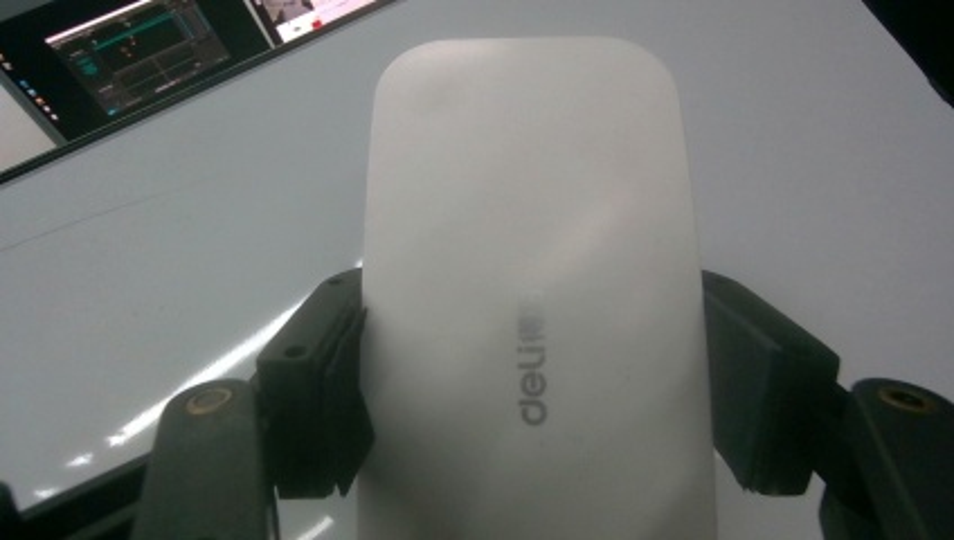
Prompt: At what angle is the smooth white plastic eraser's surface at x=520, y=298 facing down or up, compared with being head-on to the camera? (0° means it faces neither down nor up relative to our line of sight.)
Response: 8 degrees up

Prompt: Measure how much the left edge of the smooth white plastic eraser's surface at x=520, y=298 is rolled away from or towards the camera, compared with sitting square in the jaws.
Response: 2 degrees away from the camera

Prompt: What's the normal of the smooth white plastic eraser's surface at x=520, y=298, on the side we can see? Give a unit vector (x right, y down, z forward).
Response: [-0.04, -0.19, -0.98]

